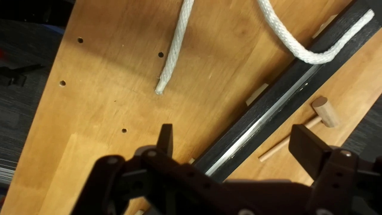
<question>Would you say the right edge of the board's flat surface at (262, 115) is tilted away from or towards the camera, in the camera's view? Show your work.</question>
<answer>Normal (right, down, forward): [0.09, 0.28, -0.96]
Result: Away</answer>
